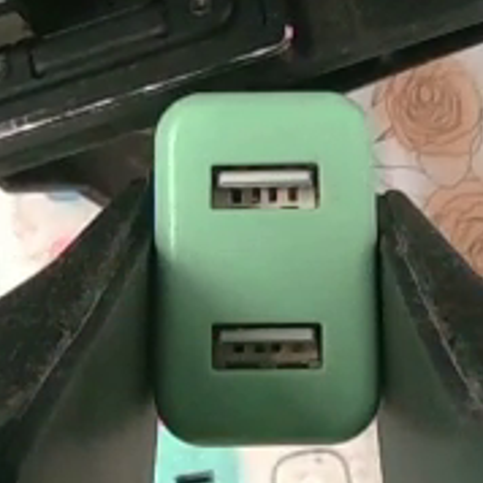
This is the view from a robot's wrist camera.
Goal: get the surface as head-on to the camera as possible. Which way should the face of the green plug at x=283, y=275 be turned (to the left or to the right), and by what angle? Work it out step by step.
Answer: Normal (right, down, forward): [0.00, 0.06, -1.00]
Result: turn it 2° left
